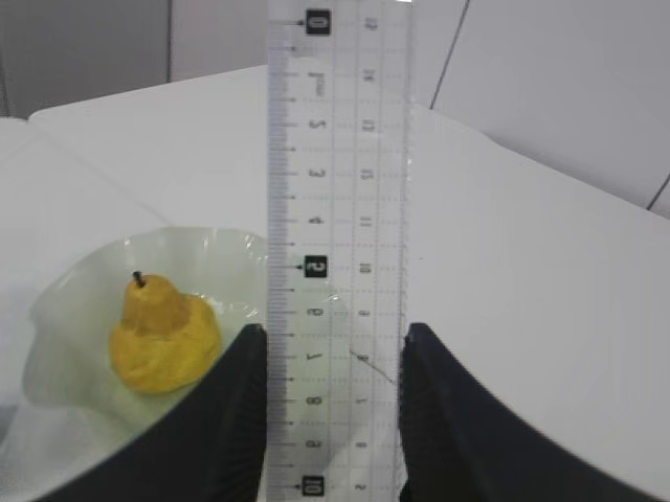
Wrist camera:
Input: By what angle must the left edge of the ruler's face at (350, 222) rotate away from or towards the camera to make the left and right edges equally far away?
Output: turn it away from the camera by 4 degrees
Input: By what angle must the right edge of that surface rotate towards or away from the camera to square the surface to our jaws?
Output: turn it towards the camera by 1 degree
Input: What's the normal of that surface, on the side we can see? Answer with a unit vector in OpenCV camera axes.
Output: x=0.04, y=0.05, z=-1.00
